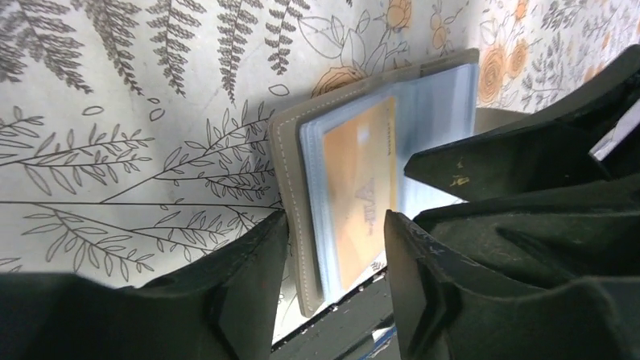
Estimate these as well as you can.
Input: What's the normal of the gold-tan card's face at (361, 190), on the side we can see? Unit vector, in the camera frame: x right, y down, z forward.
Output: x=0.68, y=0.25, z=-0.69
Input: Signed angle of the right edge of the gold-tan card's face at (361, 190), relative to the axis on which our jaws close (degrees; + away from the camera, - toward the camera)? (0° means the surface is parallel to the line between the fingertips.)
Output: 46
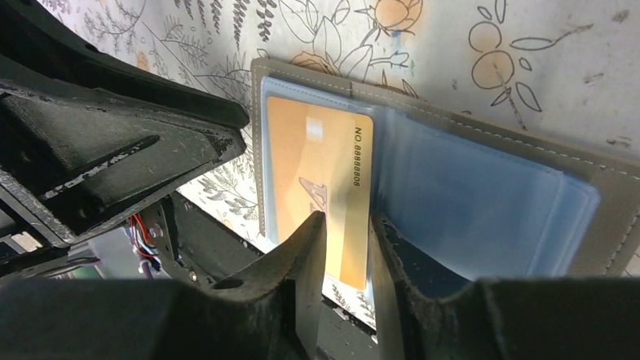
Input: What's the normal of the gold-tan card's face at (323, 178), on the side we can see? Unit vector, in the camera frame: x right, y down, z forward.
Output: x=-0.66, y=0.34, z=-0.67
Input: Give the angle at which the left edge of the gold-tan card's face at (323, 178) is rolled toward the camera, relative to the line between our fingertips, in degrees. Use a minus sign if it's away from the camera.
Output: -36
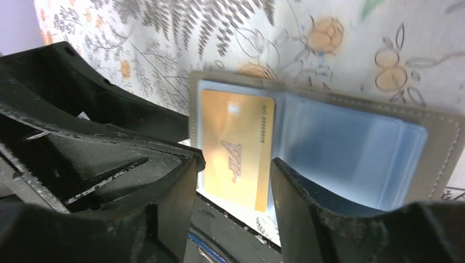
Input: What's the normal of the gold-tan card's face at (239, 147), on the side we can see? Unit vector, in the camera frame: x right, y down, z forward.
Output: x=-0.51, y=0.28, z=-0.81
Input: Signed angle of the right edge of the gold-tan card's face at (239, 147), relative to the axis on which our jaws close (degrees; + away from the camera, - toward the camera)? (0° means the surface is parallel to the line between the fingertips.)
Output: -30
